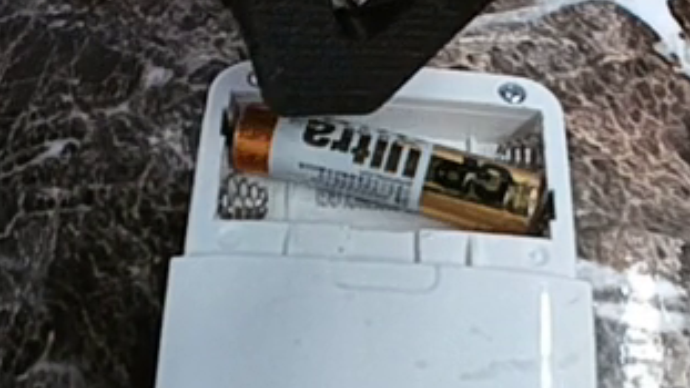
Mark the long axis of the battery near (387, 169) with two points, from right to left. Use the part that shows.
(549, 212) and (222, 135)
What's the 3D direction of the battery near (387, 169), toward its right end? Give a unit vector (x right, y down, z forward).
[0.96, 0.22, -0.17]
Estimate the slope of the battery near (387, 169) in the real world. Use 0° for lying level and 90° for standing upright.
3°
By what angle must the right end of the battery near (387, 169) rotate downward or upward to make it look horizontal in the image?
Turn it 13° up
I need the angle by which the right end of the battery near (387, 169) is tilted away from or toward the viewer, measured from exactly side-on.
8° toward
